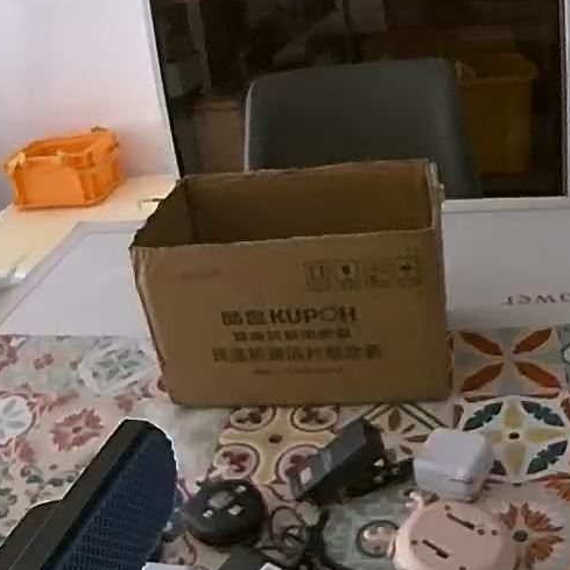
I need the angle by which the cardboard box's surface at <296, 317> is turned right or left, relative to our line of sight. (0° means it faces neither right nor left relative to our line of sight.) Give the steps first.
Normal (right, down, forward): x=-0.17, y=0.52, z=-0.84
Result: 11 deg left.
